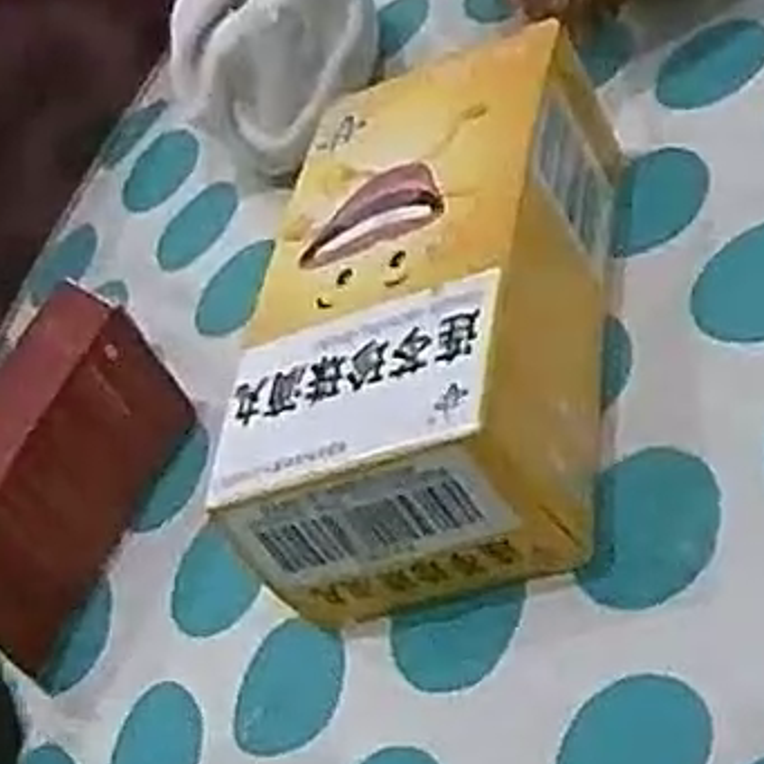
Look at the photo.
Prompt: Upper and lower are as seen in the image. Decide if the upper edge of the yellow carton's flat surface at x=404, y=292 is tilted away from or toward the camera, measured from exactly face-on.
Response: away

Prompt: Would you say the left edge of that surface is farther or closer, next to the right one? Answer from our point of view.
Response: farther

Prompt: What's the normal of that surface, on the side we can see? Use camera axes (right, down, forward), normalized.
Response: x=-0.54, y=-0.61, z=-0.57

